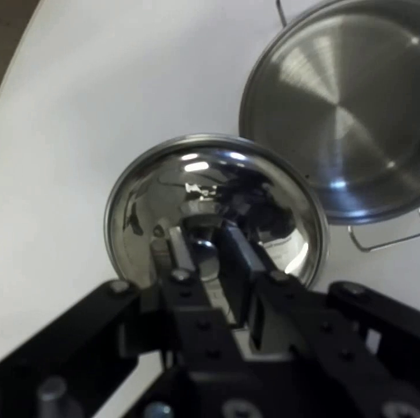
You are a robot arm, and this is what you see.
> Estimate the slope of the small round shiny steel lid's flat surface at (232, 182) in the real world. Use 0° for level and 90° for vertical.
7°
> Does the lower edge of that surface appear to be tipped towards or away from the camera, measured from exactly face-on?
away from the camera
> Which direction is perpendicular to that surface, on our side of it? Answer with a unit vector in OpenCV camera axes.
(-0.02, 0.23, -0.97)
